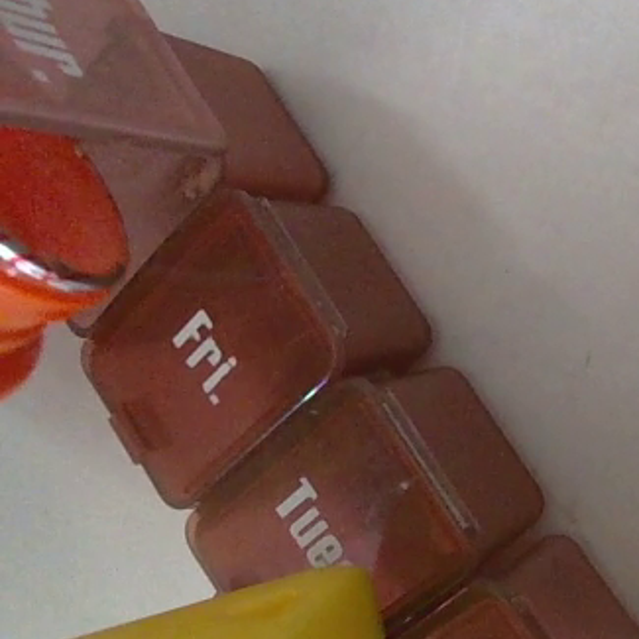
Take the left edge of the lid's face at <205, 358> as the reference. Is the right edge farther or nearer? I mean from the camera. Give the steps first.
Normal (right, down, forward): x=-0.61, y=0.07, z=-0.79
Result: Nearer
